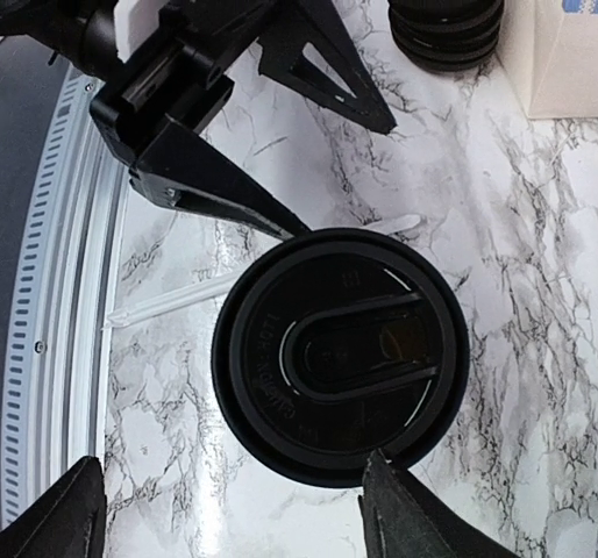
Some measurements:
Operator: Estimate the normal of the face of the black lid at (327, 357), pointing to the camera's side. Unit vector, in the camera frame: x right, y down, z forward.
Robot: [0.04, -0.29, -0.96]
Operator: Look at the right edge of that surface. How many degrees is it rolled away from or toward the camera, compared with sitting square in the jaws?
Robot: toward the camera by 7 deg
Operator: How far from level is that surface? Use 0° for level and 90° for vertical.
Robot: 13 deg
